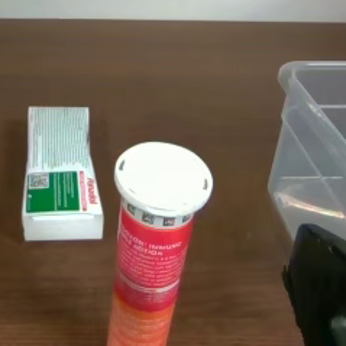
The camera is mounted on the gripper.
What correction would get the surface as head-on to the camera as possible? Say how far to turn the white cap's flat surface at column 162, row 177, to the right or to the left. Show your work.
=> Normal (right, down, forward): (0.17, -0.66, -0.73)
Result: turn it 12 deg to the left
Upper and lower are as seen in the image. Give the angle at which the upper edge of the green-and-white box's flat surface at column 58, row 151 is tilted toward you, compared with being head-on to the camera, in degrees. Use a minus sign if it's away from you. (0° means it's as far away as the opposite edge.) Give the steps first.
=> Normal (right, down, forward): (0.14, -0.75, -0.65)
Result: -51
